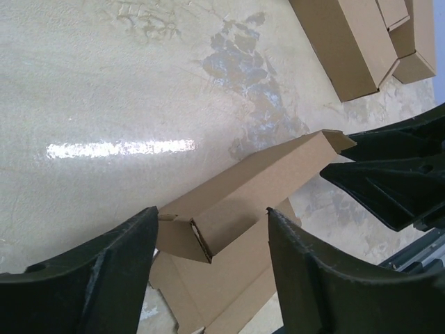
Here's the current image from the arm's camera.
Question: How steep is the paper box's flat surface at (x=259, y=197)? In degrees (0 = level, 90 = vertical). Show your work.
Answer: Normal (right, down, forward): [0.46, -0.28, -0.85]
Up: [0.57, -0.09, -0.82]
Result: 12°

